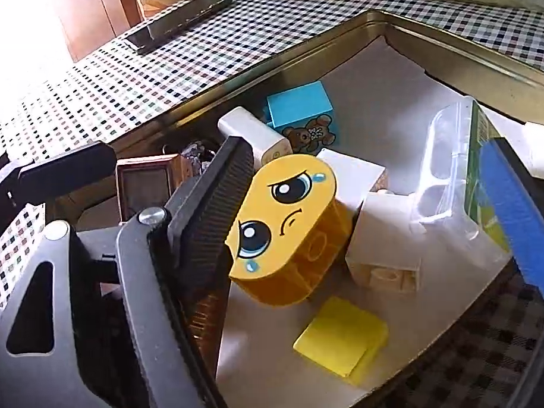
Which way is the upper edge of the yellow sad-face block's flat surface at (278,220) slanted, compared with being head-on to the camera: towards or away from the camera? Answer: away
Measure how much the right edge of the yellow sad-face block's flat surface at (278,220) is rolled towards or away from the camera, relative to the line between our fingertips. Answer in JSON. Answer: {"direction": "towards", "degrees": 7}
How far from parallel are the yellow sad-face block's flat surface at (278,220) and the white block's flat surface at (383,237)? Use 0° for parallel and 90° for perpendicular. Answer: 2°
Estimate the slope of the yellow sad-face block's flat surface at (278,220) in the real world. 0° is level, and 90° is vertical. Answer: 1°
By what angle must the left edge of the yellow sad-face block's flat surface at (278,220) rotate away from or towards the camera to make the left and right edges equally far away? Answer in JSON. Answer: {"turn": "towards", "degrees": 19}
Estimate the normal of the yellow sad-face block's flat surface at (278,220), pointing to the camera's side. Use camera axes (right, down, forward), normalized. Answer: [-0.28, -0.56, -0.78]
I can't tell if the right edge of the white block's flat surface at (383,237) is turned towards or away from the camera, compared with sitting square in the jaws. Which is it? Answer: towards
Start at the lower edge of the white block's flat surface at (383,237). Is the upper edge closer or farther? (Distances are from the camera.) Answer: farther
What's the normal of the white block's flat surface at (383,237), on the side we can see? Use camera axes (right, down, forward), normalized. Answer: [-0.31, -0.57, -0.76]
